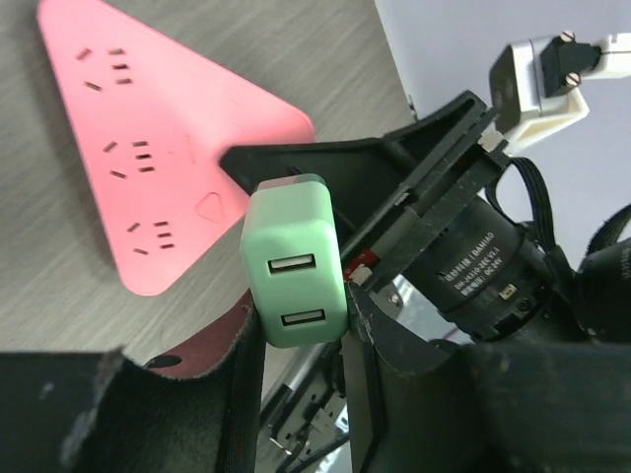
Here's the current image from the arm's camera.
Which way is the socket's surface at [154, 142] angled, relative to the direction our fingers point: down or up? up
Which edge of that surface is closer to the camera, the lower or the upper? upper
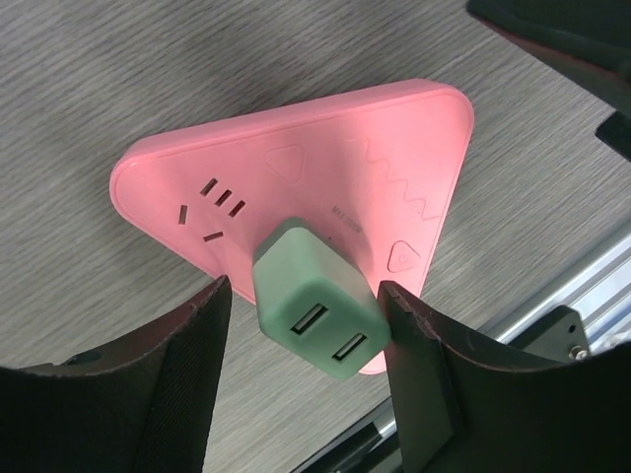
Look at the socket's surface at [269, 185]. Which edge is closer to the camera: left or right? left
